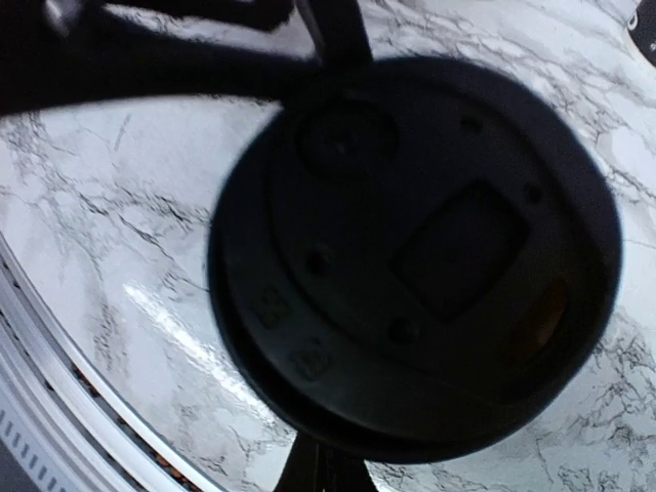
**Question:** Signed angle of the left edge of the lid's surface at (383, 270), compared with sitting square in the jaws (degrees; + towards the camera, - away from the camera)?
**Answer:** -8

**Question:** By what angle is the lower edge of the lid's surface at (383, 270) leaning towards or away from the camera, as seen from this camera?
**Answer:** 8° towards

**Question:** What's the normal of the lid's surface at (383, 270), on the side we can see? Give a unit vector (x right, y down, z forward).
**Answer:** x=-0.12, y=-0.21, z=-0.97

